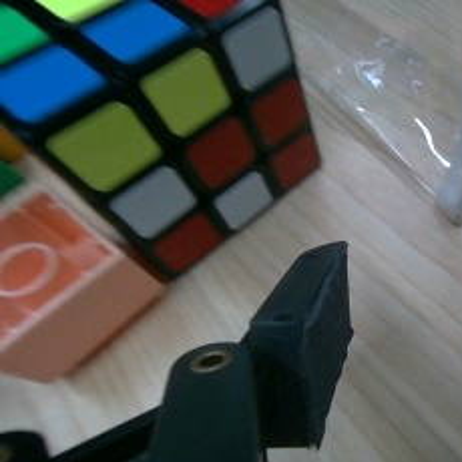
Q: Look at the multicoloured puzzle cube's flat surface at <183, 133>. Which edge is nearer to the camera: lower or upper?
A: Upper.
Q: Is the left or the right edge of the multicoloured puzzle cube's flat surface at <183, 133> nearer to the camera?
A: Left.
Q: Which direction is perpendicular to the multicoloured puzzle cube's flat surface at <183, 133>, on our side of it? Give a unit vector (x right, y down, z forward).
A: [0.52, 0.58, -0.63]
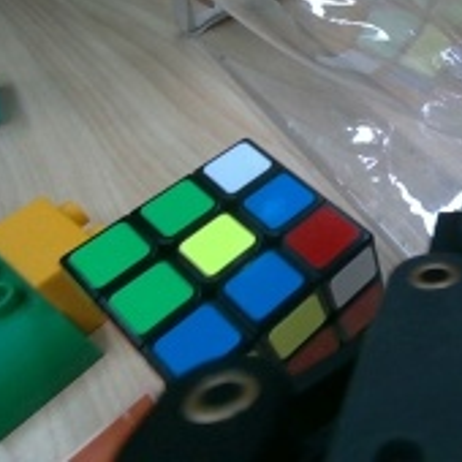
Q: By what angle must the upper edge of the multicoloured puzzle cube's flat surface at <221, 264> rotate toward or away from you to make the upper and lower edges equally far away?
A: Turn it toward me by 32 deg.
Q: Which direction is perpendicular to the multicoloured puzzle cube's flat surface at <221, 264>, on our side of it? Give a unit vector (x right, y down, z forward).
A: [-0.28, -0.55, -0.79]
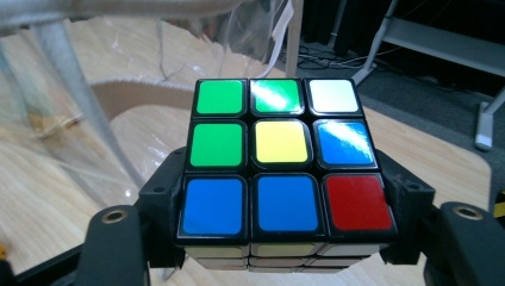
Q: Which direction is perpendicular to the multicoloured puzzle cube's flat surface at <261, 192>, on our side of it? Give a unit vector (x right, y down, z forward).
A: [0.00, -0.53, -0.85]
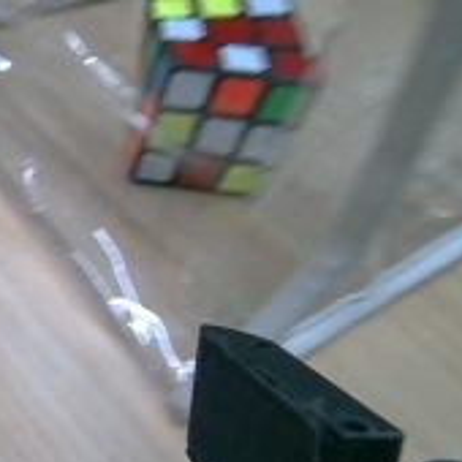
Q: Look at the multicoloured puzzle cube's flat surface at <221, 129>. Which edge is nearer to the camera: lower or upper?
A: Upper.
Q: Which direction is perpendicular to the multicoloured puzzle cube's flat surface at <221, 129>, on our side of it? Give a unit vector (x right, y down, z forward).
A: [0.15, 0.72, -0.67]
